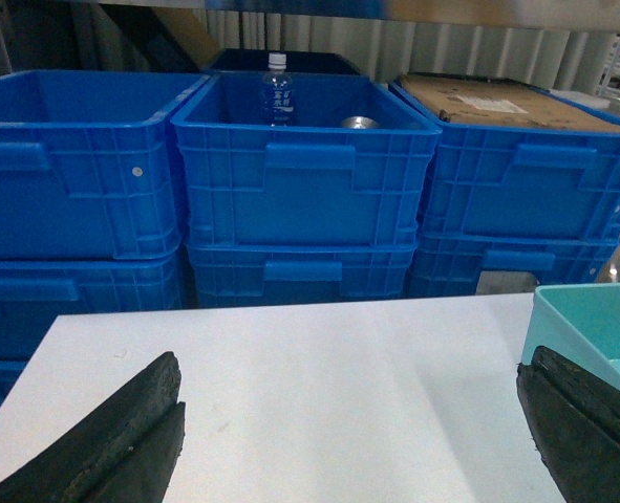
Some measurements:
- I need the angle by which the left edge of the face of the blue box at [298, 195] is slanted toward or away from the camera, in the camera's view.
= 4° toward
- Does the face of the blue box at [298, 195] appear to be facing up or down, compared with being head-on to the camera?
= down
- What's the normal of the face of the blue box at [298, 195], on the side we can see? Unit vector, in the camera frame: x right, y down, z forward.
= [0.08, 0.54, -0.84]
